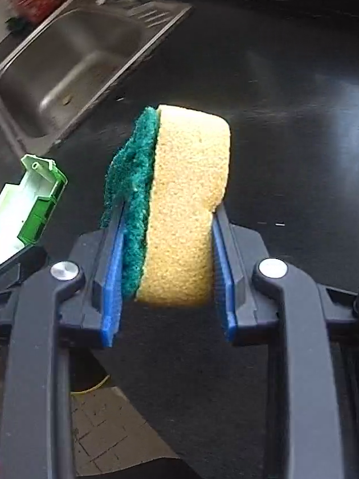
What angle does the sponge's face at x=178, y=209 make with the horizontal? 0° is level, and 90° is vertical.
37°
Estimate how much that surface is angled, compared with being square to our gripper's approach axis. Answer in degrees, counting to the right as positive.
10
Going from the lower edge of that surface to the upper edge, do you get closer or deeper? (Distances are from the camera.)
deeper
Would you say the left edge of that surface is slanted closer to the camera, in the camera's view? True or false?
true
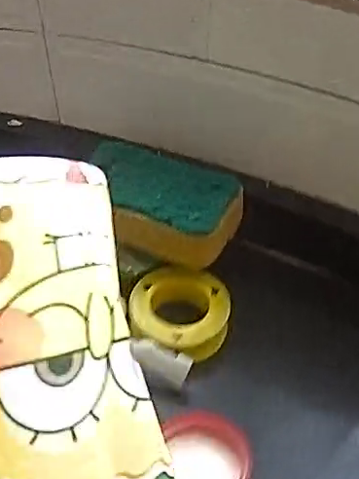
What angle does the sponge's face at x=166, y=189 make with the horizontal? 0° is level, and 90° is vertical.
5°
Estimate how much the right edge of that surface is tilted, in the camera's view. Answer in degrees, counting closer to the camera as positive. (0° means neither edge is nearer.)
0
